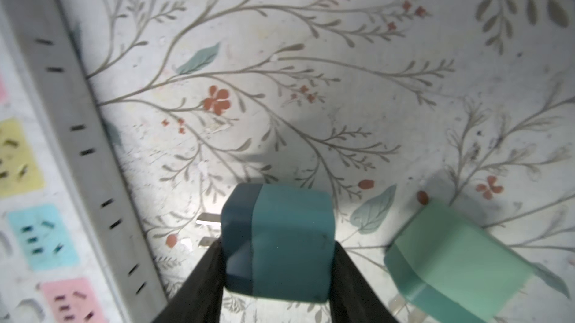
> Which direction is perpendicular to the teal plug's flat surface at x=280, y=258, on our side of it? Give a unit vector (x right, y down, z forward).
x=-0.01, y=0.31, z=-0.95
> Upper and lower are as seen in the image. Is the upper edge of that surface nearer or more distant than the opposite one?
Nearer
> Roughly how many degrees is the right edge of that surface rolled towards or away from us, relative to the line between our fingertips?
4° towards us
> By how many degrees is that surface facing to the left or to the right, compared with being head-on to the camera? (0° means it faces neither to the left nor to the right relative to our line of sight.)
4° to the left
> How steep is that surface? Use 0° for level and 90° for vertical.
3°
